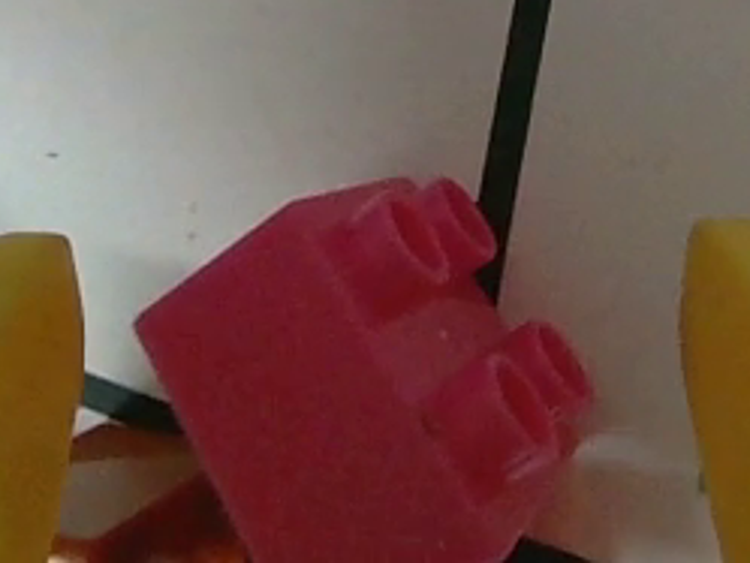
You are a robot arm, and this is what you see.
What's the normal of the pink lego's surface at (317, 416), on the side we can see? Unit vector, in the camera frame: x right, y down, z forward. [-0.35, 0.16, -0.92]
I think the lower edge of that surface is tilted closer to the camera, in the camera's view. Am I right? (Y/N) N
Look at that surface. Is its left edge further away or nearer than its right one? further away
